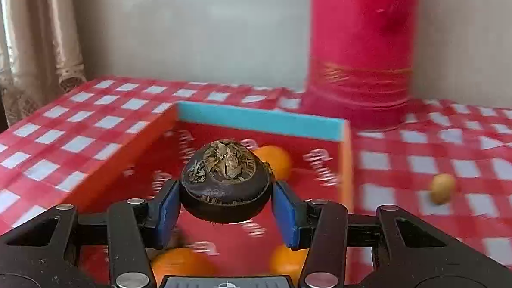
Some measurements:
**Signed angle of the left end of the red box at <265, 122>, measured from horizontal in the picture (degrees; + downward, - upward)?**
-8

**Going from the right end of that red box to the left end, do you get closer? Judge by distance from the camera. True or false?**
False.

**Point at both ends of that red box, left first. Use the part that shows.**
<177, 110> and <354, 133>

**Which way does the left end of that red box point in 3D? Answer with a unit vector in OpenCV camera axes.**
x=-0.96, y=-0.15, z=0.23

